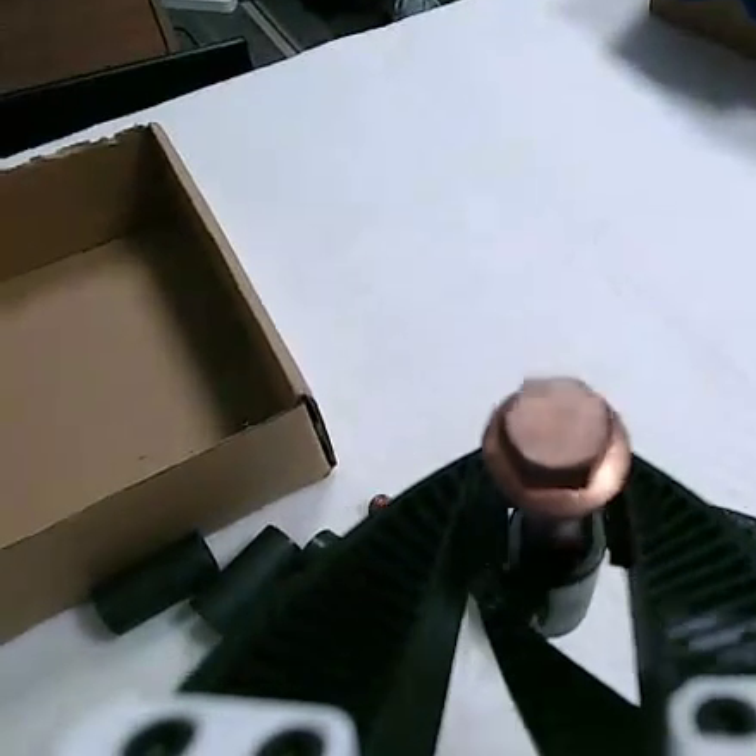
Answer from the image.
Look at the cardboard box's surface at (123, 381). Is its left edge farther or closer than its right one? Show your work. Normal (right, down, forward): (-0.12, -0.51, -0.85)
Result: Farther.
